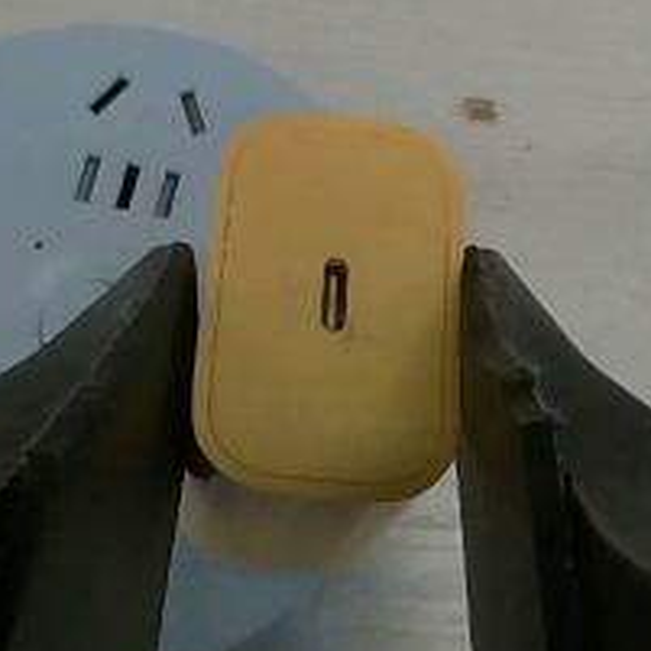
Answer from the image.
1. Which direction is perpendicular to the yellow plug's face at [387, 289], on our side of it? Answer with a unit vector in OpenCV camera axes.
[0.14, -0.27, -0.95]
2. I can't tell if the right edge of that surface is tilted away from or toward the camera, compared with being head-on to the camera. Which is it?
away from the camera
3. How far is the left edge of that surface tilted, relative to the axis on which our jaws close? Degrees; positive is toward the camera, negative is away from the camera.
10
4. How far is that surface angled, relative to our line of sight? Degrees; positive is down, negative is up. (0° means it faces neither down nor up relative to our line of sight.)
-18
